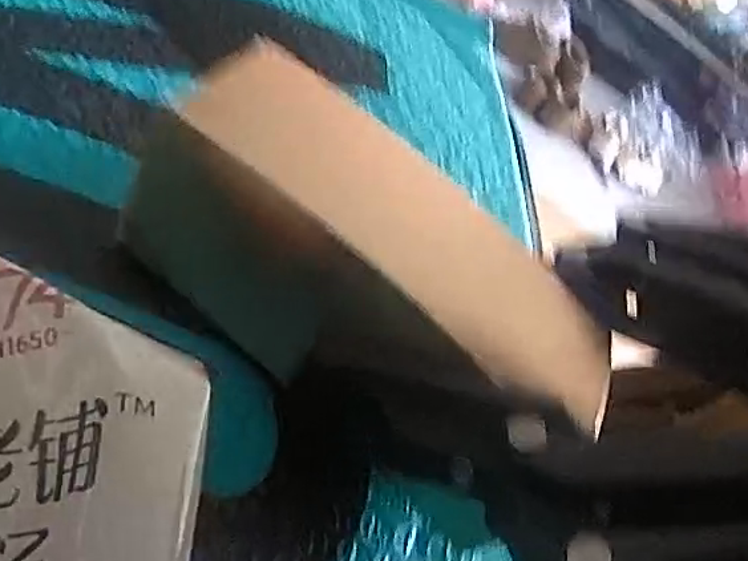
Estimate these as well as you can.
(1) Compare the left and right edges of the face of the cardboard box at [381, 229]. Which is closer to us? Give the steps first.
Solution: Normal (right, down, forward): x=0.53, y=-0.61, z=-0.59
Result: left
